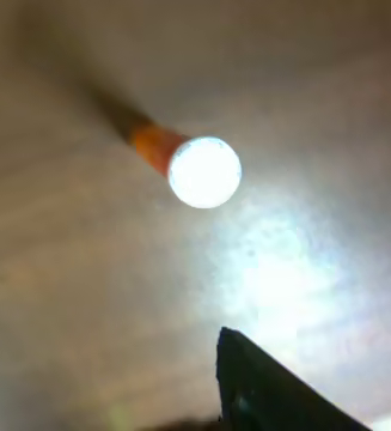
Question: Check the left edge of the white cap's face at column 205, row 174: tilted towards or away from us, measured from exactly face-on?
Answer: Towards.

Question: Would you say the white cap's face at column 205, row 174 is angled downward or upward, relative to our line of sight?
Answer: Down.

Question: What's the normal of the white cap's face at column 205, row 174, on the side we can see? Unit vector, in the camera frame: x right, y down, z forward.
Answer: (0.32, 0.26, -0.91)

